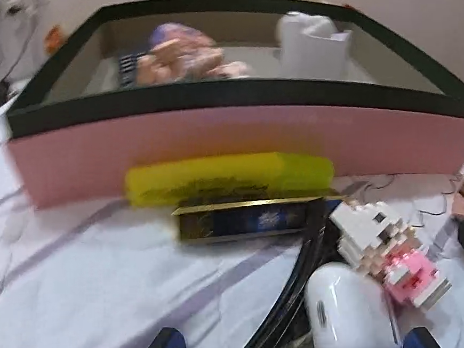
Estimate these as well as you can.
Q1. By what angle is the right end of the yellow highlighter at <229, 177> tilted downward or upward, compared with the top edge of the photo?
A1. 5 deg up.

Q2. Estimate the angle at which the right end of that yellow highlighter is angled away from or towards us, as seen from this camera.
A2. 5 deg away.

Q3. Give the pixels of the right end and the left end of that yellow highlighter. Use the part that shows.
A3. <333, 170> and <125, 188>

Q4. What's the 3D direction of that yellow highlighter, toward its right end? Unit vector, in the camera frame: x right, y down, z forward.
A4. [0.99, -0.08, 0.09]

